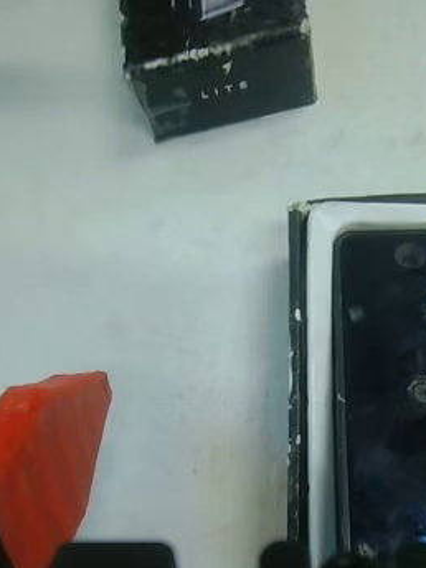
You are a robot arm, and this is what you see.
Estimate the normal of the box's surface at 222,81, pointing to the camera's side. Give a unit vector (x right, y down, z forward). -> x=0.08, y=0.85, z=-0.53
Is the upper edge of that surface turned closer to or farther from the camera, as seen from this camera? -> Closer.
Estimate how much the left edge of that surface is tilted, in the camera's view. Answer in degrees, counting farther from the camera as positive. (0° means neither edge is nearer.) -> -6
